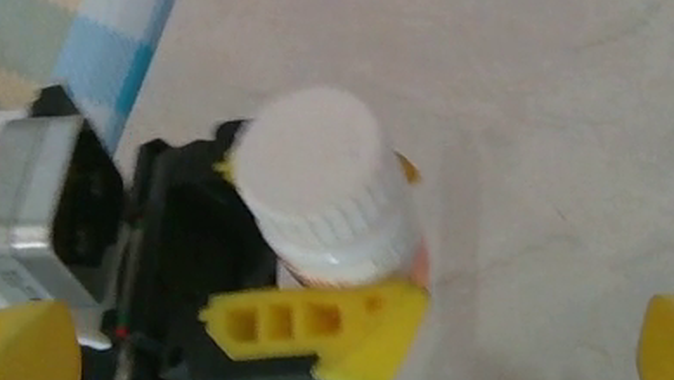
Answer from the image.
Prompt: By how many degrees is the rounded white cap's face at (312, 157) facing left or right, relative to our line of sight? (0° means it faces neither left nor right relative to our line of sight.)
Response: left by 15 deg

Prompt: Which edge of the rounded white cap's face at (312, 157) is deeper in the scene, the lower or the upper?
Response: the upper edge

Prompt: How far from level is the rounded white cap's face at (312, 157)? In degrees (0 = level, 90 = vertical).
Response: 30 deg

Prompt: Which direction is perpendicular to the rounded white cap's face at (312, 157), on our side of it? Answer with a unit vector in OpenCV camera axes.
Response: (-0.19, -0.44, -0.88)

